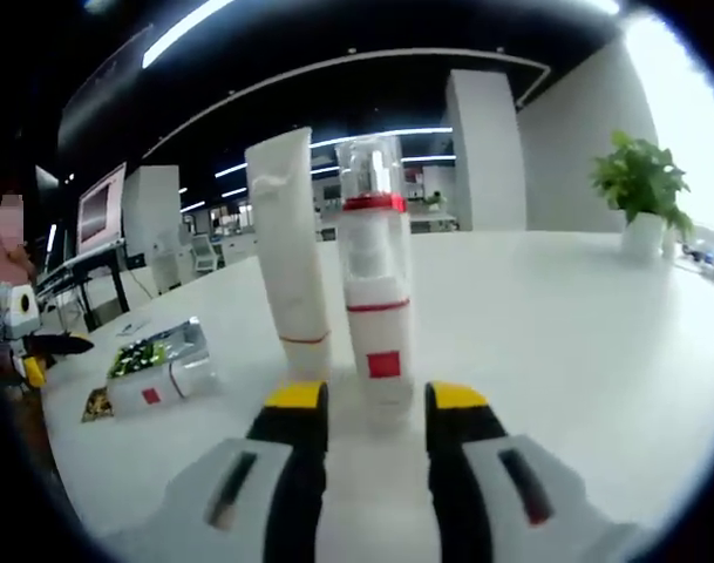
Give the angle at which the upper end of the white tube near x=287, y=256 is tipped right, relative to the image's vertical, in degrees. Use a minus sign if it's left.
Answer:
-9
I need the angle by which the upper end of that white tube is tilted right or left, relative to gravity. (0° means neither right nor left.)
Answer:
0°
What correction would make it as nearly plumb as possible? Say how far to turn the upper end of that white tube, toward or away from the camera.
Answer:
turn it toward the camera by 3°
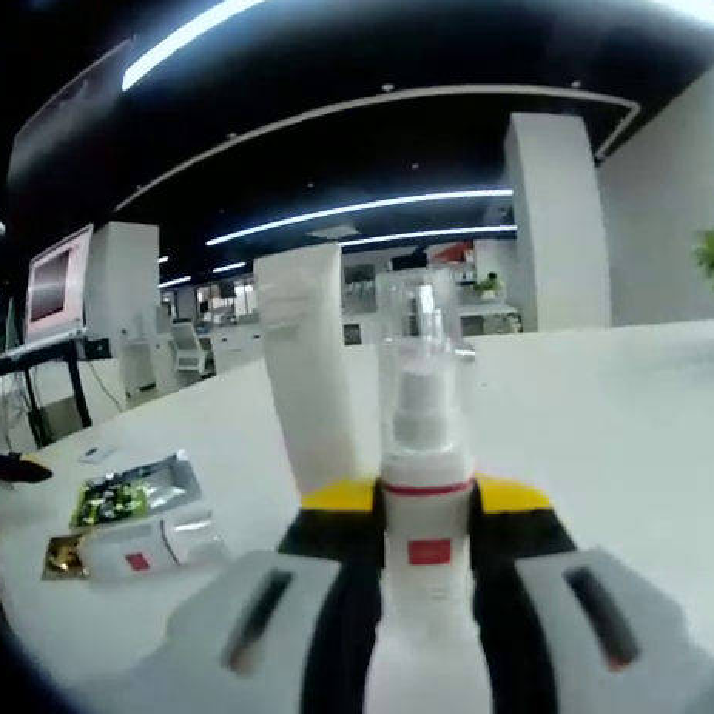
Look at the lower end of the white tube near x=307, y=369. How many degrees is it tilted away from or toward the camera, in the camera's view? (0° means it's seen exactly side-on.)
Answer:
away by 9°
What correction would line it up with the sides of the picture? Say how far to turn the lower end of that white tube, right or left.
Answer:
turn it left by 8°
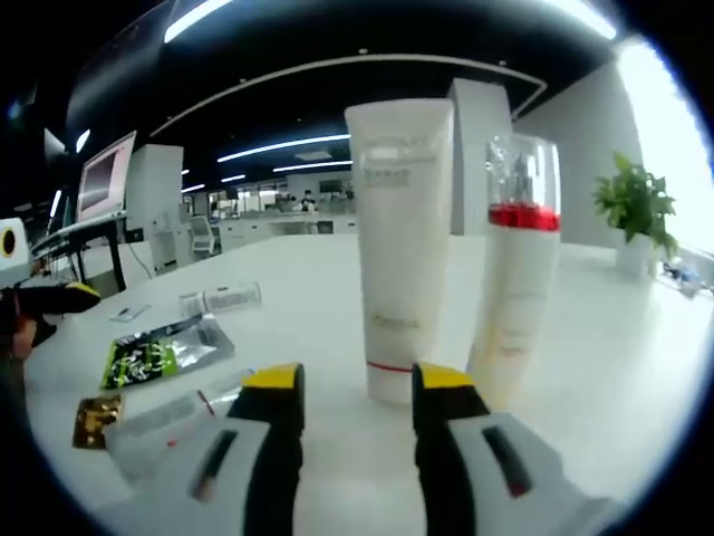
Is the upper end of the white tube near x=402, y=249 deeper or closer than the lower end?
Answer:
closer
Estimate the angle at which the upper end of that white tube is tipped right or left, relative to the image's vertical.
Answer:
right by 2°
